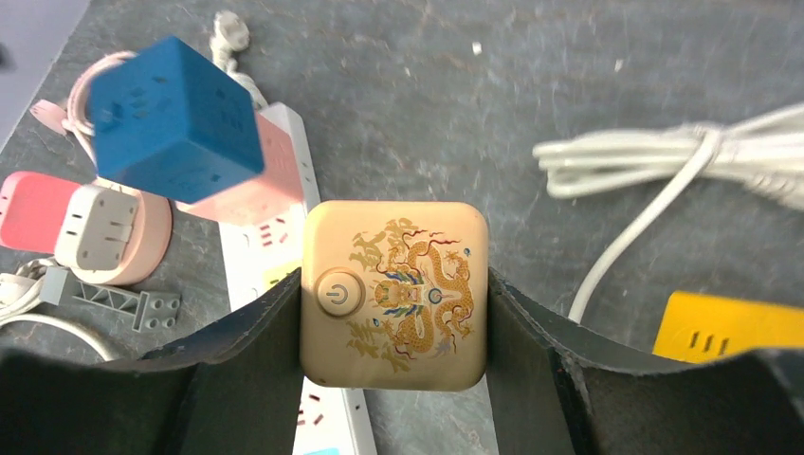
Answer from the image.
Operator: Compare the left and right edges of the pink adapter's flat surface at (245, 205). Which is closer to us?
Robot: the left edge
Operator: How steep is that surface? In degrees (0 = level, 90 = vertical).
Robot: 90 deg
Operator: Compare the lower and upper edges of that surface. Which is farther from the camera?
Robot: the lower edge
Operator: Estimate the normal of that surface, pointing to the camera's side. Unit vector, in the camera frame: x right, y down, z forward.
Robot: x=0.28, y=0.92, z=-0.28
